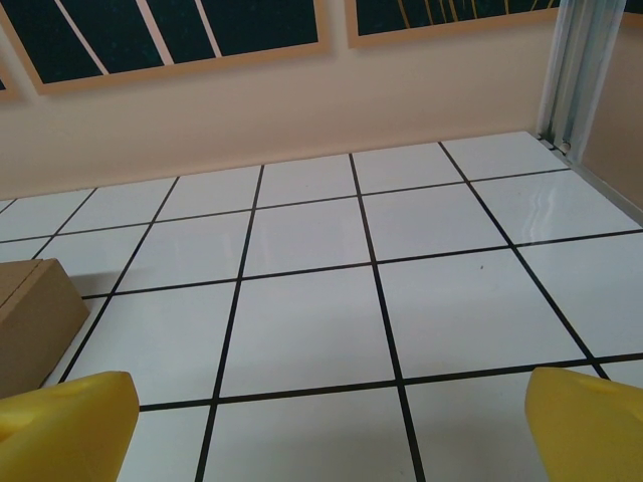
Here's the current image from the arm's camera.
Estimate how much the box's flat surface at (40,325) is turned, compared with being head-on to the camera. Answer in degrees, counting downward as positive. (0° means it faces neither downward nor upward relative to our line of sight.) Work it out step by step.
Normal (right, down, forward): (0.99, -0.07, -0.08)
Result: 0
